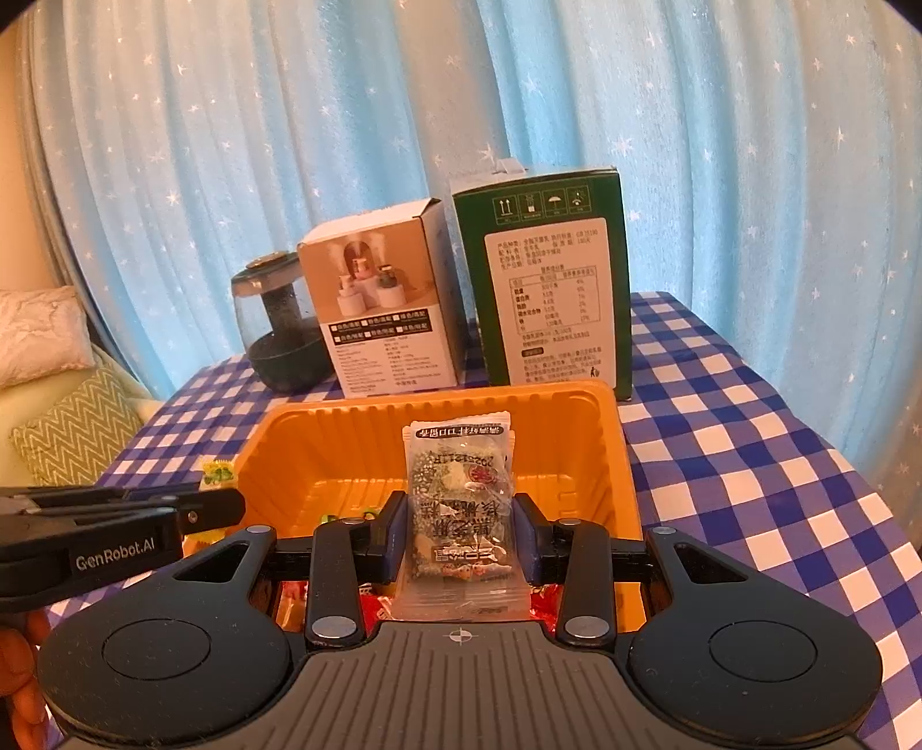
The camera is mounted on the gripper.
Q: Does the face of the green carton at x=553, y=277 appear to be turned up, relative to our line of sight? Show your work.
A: Normal (right, down, forward): [0.02, 0.47, -0.88]
Result: no
